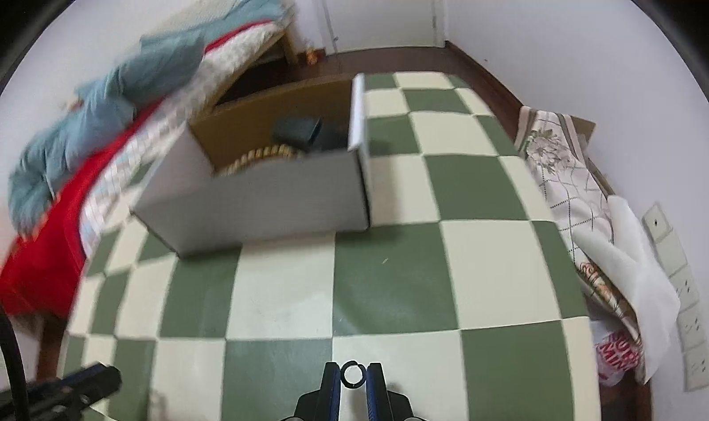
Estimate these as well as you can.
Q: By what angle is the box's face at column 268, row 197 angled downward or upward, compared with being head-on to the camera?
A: 47 degrees down
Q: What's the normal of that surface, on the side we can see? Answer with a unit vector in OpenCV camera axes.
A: [-0.01, 0.75, -0.67]
